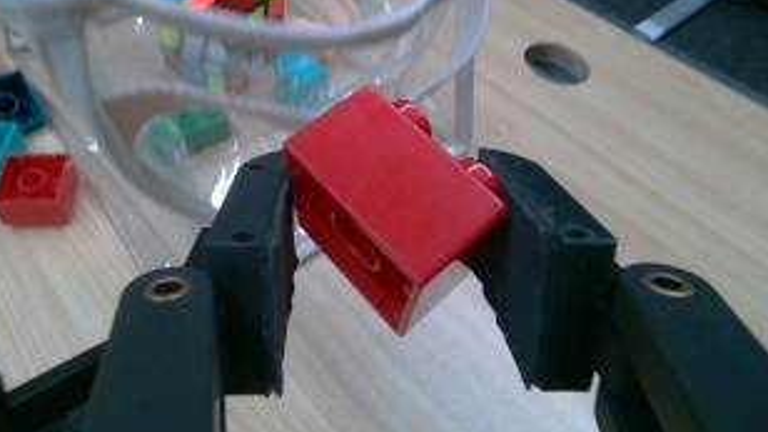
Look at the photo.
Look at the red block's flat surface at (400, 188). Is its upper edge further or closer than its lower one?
Further.
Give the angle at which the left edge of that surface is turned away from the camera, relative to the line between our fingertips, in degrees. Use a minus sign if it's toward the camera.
-1
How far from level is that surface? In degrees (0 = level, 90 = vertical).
10 deg.
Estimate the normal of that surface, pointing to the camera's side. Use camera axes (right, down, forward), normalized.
(0.09, -0.42, -0.90)
